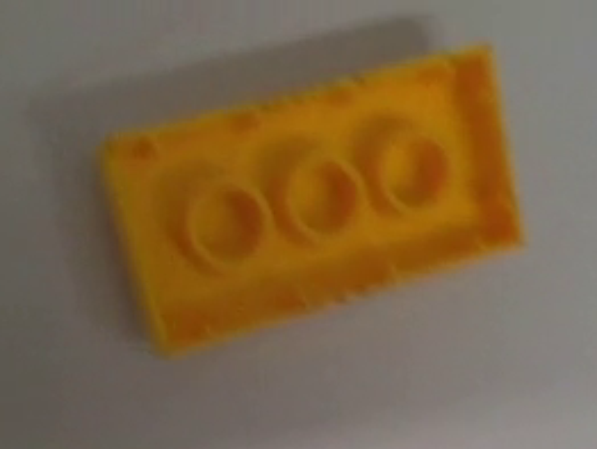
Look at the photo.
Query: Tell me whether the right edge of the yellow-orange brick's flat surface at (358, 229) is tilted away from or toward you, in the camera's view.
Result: Away from me
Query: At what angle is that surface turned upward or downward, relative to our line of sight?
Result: Upward by 3°
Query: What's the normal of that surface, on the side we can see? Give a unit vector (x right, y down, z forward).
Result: x=0.36, y=-0.05, z=-0.93
